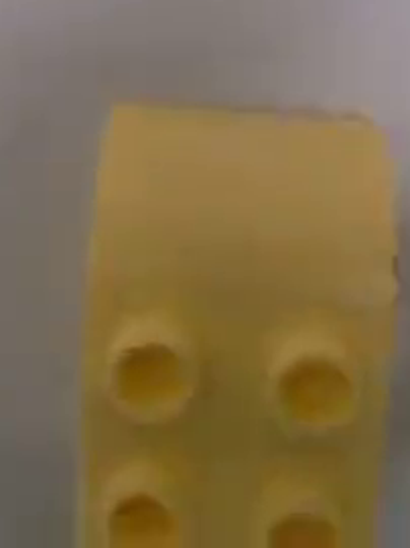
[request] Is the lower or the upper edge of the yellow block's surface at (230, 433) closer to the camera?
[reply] the upper edge
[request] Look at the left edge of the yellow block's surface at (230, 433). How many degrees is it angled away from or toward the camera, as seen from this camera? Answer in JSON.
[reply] {"direction": "toward", "degrees": 3}
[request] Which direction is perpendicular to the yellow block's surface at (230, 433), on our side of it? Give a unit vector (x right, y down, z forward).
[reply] [0.03, 0.31, -0.95]
